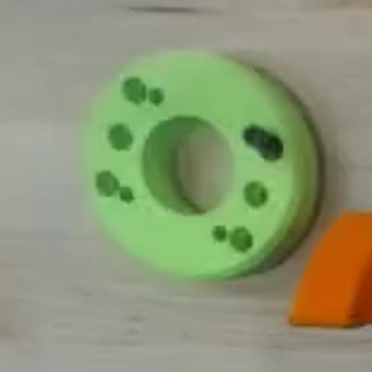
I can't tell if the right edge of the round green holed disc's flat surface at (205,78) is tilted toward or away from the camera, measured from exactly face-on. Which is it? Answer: Toward the camera
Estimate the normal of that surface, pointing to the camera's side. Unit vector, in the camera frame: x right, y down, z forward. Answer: (-0.52, -0.06, -0.85)
